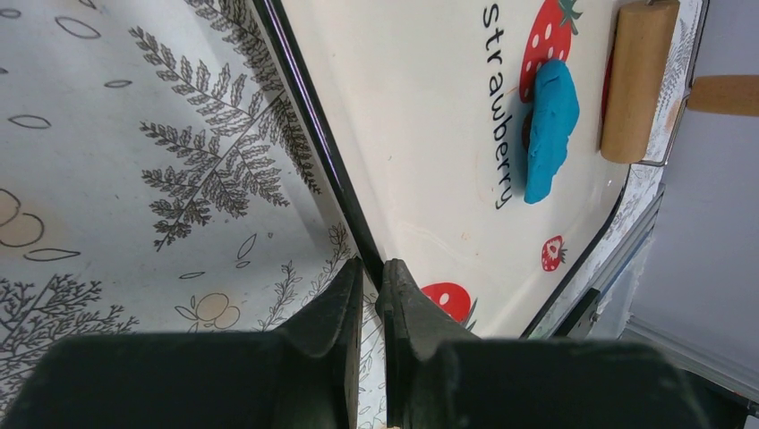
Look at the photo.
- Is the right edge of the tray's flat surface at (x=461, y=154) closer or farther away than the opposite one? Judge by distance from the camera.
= farther away
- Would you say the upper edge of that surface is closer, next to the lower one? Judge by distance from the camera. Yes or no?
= yes
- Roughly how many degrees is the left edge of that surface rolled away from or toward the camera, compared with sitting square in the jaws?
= 41 degrees toward
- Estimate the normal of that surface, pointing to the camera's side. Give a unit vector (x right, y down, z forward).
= x=0.66, y=0.32, z=-0.68
